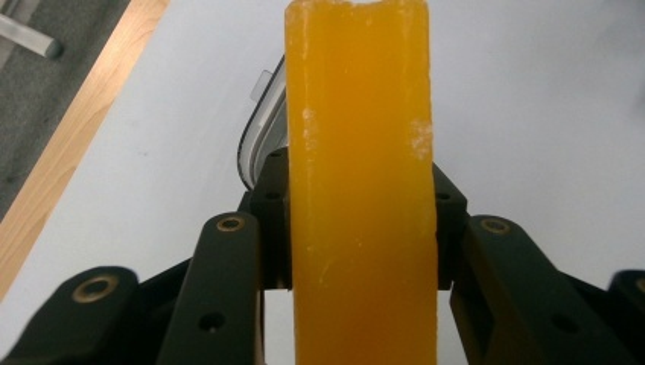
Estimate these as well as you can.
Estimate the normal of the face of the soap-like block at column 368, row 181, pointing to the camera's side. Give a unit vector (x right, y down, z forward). x=0.04, y=-0.02, z=-1.00
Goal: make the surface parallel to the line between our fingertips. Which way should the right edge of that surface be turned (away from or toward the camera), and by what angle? turn it 3 degrees toward the camera
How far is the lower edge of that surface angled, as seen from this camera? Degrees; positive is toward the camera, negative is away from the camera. 1
